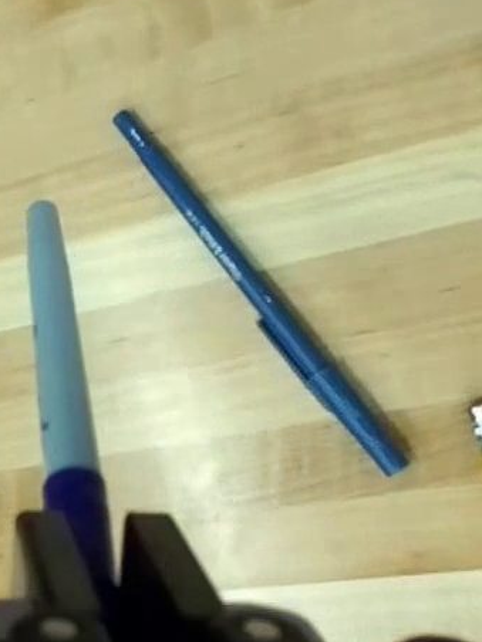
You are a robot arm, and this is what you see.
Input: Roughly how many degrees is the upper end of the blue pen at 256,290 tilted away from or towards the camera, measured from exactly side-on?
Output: away by 12 degrees
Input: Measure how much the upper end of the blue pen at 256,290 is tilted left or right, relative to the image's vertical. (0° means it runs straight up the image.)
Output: left by 38 degrees
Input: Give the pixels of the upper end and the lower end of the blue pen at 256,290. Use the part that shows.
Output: 118,112 and 397,472
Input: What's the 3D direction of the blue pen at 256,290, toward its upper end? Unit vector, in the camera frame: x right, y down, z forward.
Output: [-0.59, -0.79, 0.18]
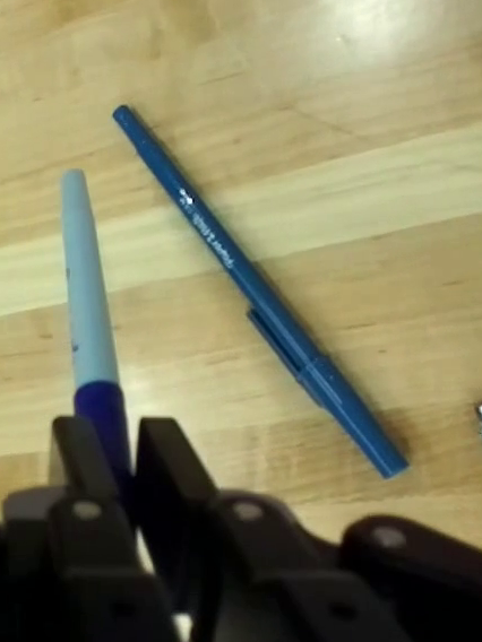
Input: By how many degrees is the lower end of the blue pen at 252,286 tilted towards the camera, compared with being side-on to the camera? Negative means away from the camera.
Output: 18
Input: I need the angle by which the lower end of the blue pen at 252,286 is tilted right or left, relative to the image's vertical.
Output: right by 37 degrees
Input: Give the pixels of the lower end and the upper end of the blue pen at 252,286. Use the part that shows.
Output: 394,475 and 118,107
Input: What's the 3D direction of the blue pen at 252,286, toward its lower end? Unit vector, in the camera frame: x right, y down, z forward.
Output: [0.55, 0.79, -0.26]
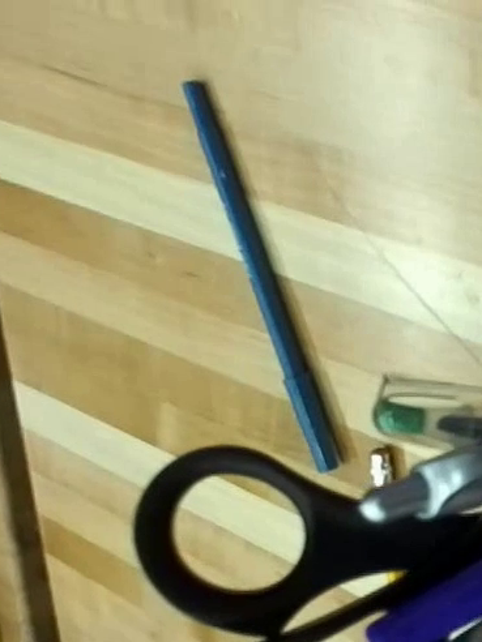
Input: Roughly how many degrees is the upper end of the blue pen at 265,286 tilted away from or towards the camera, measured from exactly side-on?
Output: away by 4 degrees
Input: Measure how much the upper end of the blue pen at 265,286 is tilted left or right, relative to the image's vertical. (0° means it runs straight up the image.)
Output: left by 20 degrees
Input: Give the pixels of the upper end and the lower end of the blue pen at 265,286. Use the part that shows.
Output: 191,80 and 332,470
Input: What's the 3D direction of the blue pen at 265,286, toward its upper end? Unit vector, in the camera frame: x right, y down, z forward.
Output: [-0.30, -0.95, 0.04]
